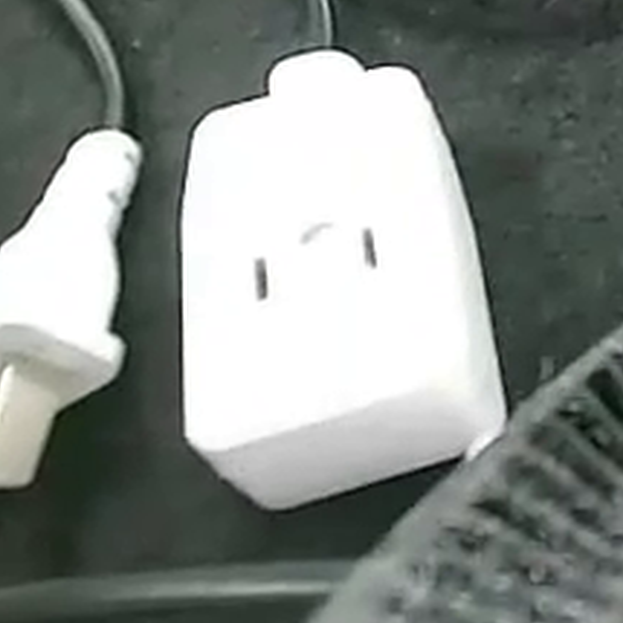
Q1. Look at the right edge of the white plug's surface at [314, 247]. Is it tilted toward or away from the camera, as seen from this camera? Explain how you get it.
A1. Normal (right, down, forward): x=-0.36, y=-0.52, z=-0.78
Result: toward

